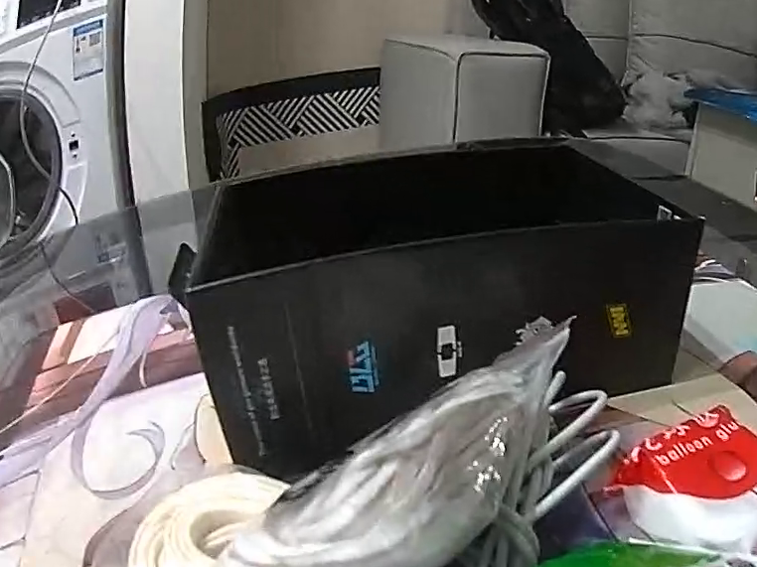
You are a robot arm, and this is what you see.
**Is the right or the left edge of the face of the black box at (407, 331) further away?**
right

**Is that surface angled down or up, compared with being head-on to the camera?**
down

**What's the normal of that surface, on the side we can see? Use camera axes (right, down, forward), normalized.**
[0.13, 0.39, -0.91]

